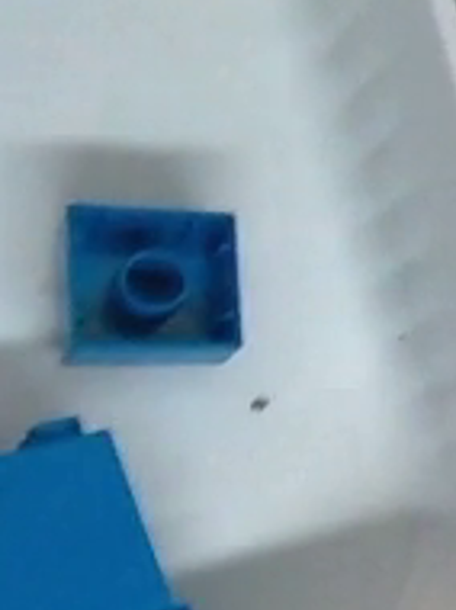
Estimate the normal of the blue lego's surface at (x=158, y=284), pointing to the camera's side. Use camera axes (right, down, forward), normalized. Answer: x=0.08, y=-0.11, z=-0.99
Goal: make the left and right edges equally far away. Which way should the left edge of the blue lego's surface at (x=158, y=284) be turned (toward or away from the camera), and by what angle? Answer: turn it away from the camera by 2°
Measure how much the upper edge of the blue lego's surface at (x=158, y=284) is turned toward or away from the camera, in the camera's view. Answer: away from the camera by 7°
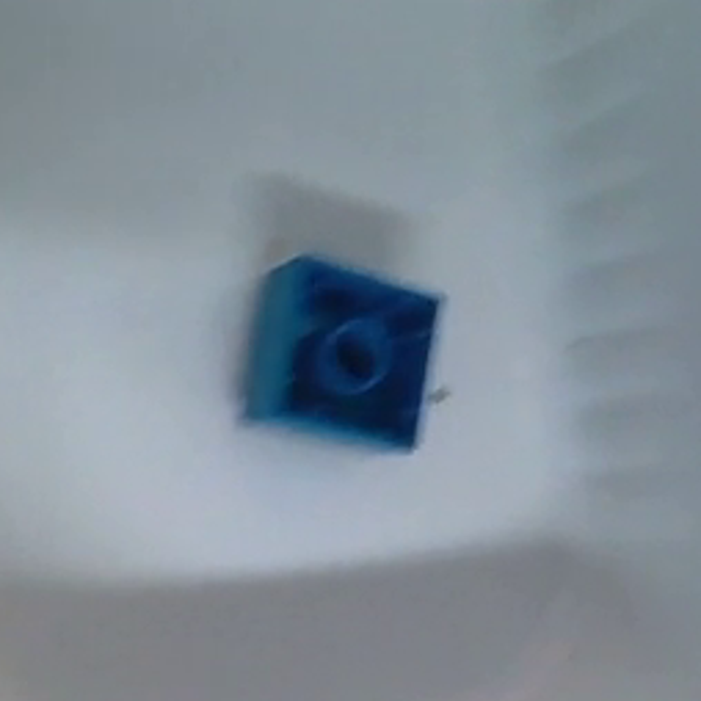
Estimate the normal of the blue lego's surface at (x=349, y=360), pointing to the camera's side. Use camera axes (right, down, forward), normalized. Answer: x=0.35, y=-0.06, z=-0.93
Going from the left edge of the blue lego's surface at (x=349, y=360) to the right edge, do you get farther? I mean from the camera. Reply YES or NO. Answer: YES
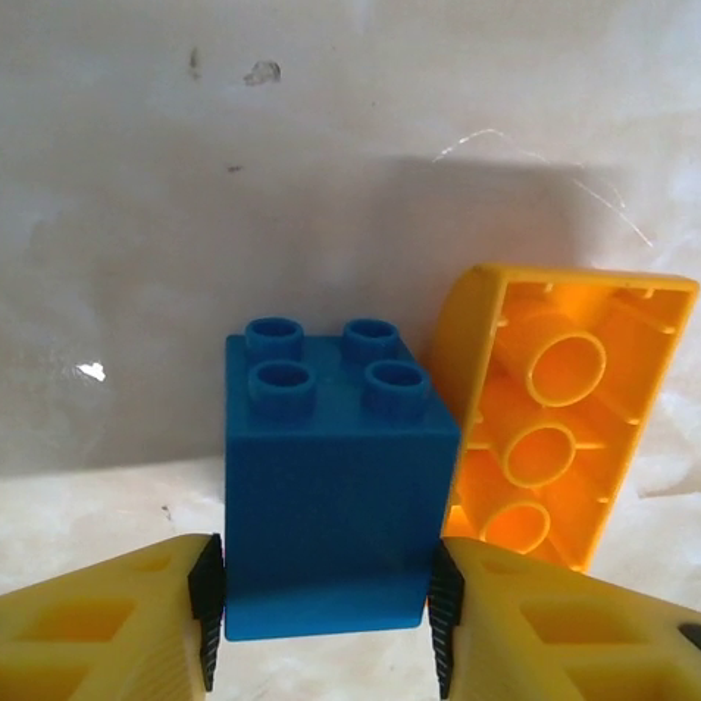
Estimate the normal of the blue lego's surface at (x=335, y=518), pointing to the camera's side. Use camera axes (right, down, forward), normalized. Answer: x=0.16, y=0.43, z=-0.89
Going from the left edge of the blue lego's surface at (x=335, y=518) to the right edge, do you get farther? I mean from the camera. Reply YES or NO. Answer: YES
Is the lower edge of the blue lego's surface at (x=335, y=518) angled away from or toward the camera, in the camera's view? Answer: away from the camera
